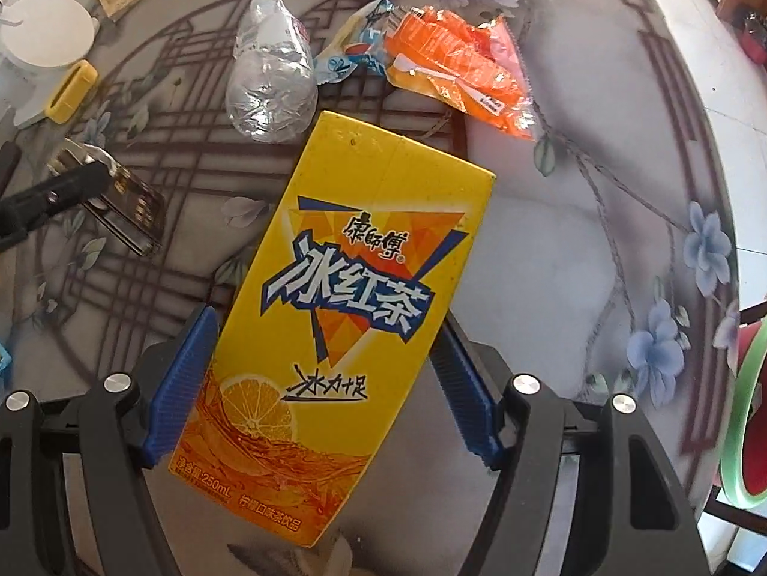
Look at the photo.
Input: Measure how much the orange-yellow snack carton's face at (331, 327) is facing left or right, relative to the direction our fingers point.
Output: left by 13°
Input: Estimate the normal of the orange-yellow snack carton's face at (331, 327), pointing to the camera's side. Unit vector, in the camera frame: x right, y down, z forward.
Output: x=-0.03, y=0.01, z=-1.00
